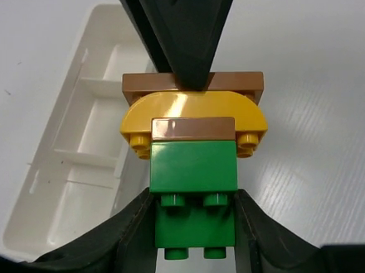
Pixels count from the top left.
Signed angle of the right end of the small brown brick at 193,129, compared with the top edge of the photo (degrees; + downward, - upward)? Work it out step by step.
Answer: Ends: right 234,128; left 151,130
Result: -1
